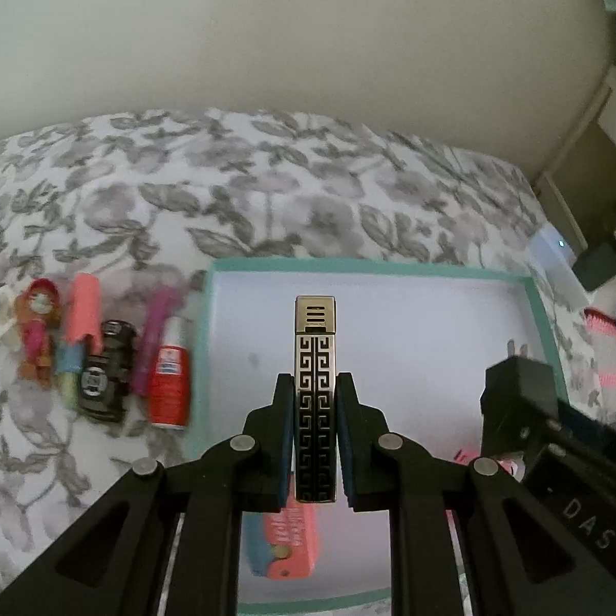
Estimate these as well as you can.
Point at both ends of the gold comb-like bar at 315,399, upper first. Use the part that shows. 313,296 and 317,502
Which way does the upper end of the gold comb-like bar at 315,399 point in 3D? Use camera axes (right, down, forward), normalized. [-0.02, -0.95, 0.31]
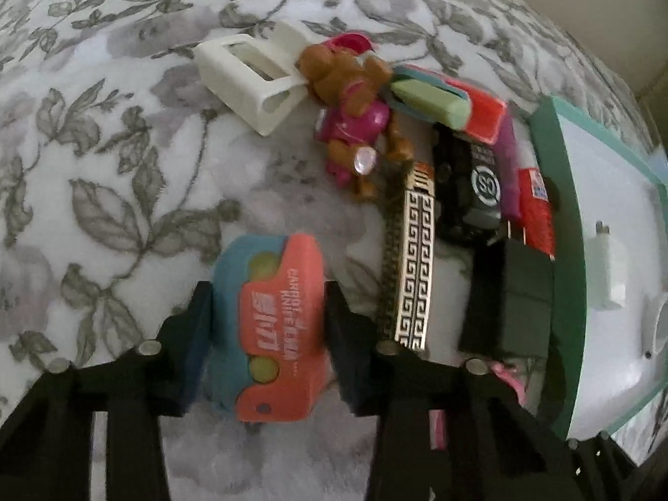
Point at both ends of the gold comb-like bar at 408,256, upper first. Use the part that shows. 409,162 and 398,349
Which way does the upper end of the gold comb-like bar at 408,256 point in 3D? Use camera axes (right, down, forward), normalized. [0.12, -0.96, 0.25]
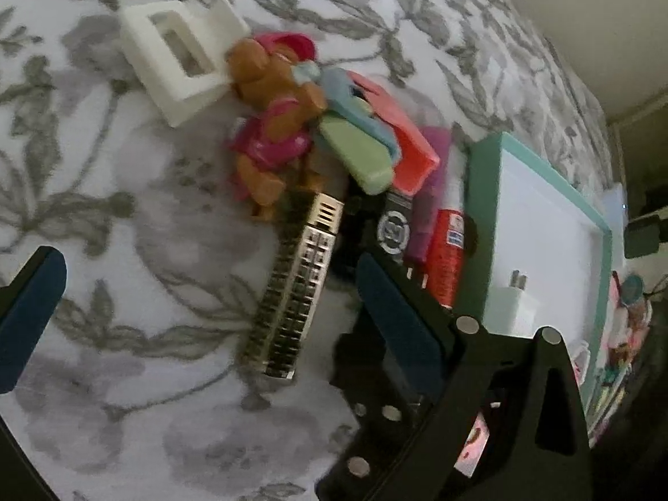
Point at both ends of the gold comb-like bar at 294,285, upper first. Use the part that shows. 317,192 and 265,375
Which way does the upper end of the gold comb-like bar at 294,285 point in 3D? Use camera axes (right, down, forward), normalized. [0.20, -0.96, 0.21]
